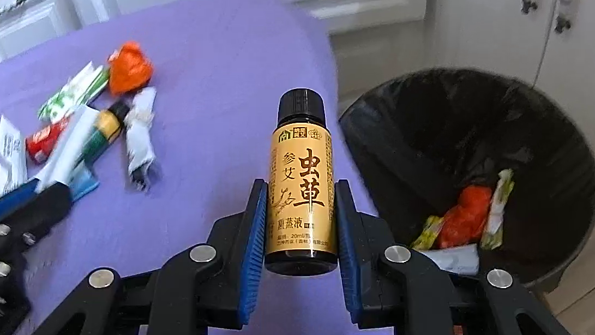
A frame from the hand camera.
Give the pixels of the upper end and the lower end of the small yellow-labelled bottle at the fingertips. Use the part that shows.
(298, 88) and (303, 275)

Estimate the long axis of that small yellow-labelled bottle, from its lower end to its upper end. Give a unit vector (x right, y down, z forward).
(-0.02, -0.85, 0.53)

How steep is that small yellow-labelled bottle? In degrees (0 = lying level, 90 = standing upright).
8 degrees

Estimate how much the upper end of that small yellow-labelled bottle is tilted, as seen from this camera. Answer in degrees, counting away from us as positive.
32

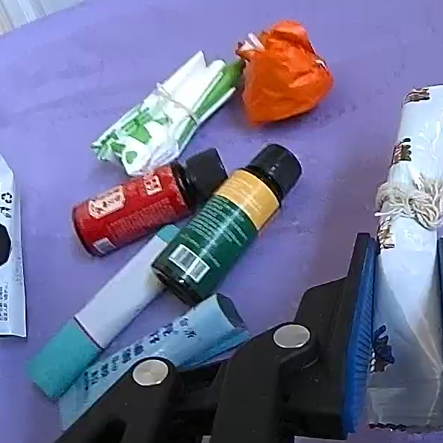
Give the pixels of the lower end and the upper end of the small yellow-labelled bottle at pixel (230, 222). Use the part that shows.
(175, 295) and (288, 150)

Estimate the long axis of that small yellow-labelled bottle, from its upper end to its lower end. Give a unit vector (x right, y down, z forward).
(-0.60, 0.73, -0.34)

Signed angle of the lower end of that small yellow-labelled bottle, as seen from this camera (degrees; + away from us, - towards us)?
-22

